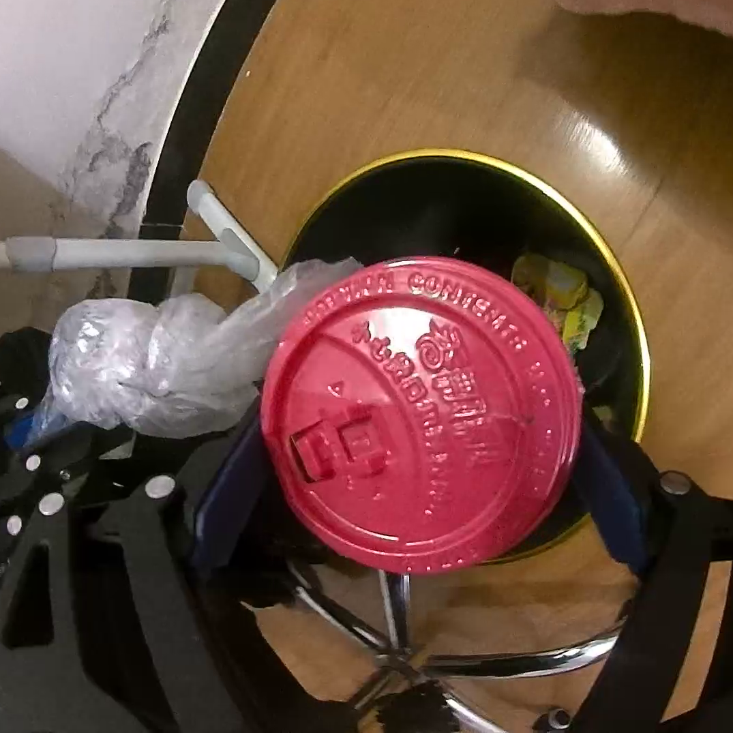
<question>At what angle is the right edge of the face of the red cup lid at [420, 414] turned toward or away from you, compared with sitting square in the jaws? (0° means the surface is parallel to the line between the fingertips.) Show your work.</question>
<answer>Normal (right, down, forward): [-0.35, 0.12, -0.93]
Line between the fingertips: [0.99, 0.01, -0.12]
Result: 14 degrees toward</answer>
